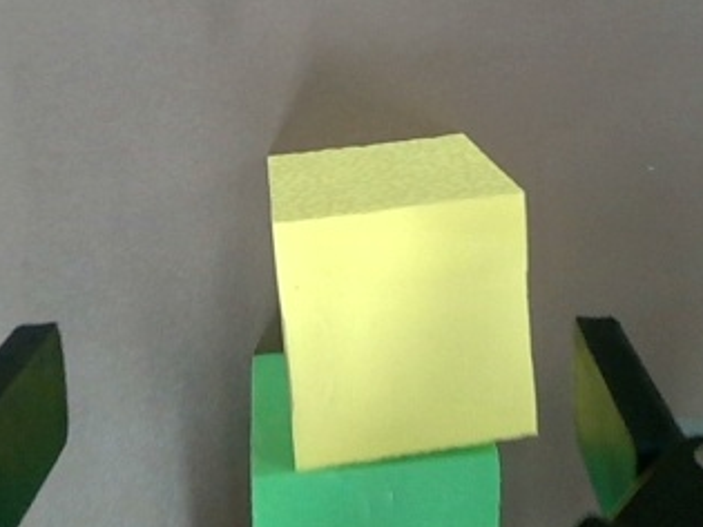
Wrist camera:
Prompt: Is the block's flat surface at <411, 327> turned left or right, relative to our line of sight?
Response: right

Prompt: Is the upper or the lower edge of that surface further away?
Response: lower

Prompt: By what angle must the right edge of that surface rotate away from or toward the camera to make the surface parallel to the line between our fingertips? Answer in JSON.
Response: {"turn": "toward", "degrees": 8}

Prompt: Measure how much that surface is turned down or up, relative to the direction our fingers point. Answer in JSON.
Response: {"direction": "up", "degrees": 3}

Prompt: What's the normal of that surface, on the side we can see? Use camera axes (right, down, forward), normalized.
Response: (0.12, 0.33, -0.94)

